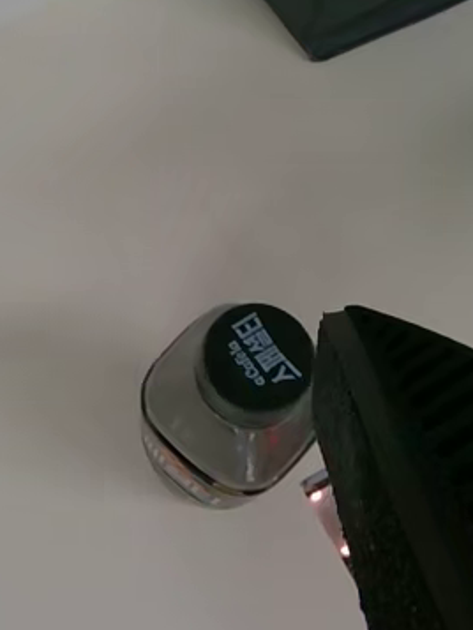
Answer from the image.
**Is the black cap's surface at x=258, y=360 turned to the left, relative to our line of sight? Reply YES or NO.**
NO

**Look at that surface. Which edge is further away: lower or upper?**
the upper edge

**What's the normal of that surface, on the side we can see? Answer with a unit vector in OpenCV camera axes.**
[0.14, -0.32, -0.94]

